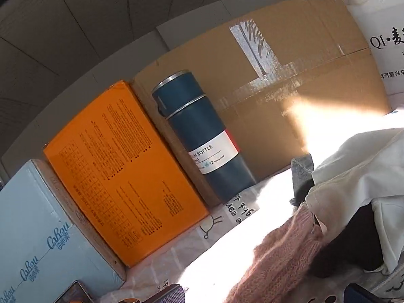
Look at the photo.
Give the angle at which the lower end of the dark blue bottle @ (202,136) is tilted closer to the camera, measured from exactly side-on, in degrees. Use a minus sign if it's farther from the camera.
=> -6
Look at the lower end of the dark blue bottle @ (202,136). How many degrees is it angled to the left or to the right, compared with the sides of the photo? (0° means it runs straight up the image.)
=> to the right by 30 degrees
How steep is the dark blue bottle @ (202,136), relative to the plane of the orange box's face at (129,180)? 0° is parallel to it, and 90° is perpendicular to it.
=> 3 degrees
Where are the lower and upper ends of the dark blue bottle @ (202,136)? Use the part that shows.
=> (236,197) and (168,76)
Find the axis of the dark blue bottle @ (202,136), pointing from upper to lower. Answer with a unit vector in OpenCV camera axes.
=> [0.50, 0.85, 0.14]
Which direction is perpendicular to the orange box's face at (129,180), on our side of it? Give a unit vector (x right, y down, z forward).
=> [0.00, 0.11, -0.99]
